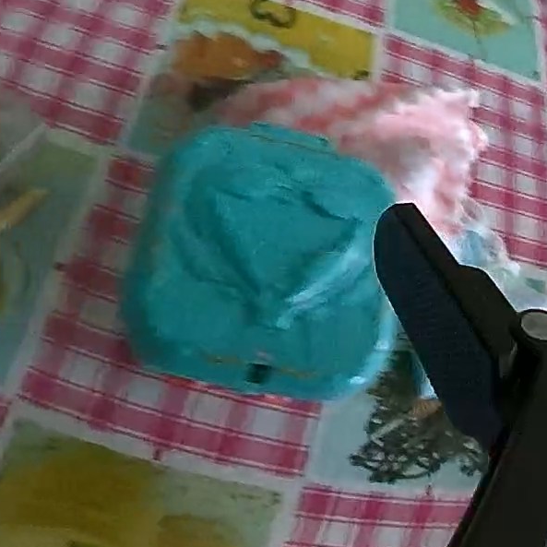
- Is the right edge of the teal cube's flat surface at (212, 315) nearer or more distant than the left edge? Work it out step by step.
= Normal (right, down, forward): x=0.24, y=-0.19, z=-0.95
Result: More distant.
